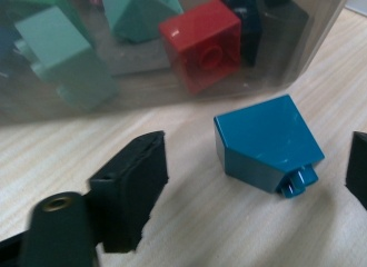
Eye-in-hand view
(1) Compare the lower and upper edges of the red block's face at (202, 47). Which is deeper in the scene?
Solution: the lower edge
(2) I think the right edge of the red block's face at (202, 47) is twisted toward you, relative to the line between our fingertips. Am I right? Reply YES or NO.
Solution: NO
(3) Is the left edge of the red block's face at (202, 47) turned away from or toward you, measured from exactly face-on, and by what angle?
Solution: toward me by 9 degrees
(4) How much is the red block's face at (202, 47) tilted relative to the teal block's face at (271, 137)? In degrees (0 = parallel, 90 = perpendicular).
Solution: 89 degrees
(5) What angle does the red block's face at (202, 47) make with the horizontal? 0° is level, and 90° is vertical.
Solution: 88 degrees
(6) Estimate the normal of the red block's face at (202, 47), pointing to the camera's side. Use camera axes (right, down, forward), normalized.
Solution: x=0.09, y=0.90, z=-0.43
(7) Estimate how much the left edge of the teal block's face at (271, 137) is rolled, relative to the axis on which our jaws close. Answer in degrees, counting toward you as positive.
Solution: 1
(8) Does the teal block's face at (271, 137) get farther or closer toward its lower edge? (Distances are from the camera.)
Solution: closer
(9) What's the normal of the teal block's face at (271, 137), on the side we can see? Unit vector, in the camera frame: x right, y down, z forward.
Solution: x=-0.17, y=-0.43, z=-0.89
